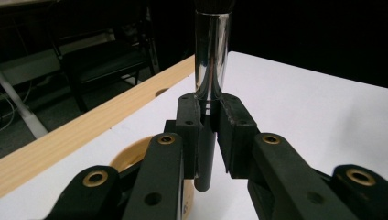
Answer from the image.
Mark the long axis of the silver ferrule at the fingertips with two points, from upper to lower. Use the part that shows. (214, 13) and (208, 114)
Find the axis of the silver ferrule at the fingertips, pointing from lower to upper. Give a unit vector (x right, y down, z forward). [-0.01, -0.77, -0.63]
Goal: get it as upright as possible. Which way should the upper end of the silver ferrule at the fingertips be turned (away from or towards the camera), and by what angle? 0 deg.
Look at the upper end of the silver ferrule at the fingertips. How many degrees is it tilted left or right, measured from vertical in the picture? Right by 3 deg.
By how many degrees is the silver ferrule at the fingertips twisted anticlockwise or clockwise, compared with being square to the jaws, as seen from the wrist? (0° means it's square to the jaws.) 0 deg.
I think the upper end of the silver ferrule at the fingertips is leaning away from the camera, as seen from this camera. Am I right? No.
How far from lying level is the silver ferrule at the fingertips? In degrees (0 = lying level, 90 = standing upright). 89 deg.
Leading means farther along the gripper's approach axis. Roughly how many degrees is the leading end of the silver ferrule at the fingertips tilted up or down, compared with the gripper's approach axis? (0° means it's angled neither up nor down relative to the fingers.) Down by 68 deg.
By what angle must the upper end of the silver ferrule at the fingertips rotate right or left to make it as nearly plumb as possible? Turn it left by 1 deg.
